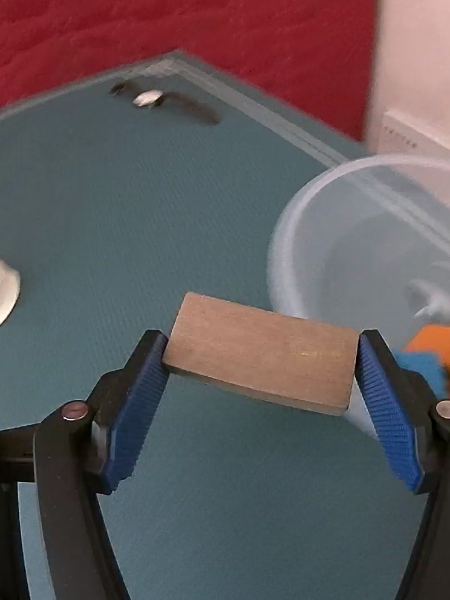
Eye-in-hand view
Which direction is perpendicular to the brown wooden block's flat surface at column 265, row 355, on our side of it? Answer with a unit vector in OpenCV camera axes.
(-0.07, -0.49, -0.87)
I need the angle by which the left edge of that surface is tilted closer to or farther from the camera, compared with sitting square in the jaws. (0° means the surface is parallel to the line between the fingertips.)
0°
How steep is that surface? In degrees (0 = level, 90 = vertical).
6°
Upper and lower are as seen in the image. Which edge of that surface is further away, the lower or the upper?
Upper
